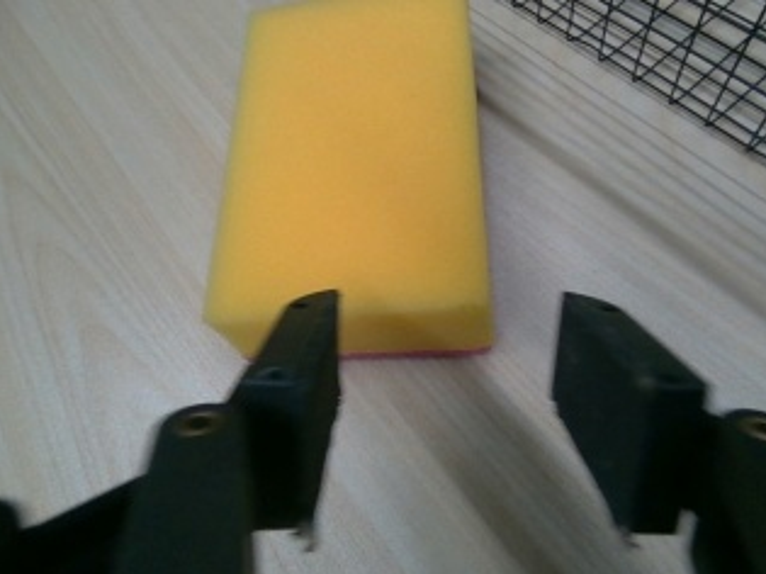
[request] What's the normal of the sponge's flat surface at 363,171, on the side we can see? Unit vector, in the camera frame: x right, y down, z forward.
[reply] x=-0.19, y=-0.37, z=-0.91
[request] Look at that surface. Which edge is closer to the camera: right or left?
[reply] The right edge
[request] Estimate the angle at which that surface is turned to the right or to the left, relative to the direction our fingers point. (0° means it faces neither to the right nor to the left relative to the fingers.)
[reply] 13° to the left
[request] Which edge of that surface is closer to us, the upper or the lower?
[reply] The lower edge
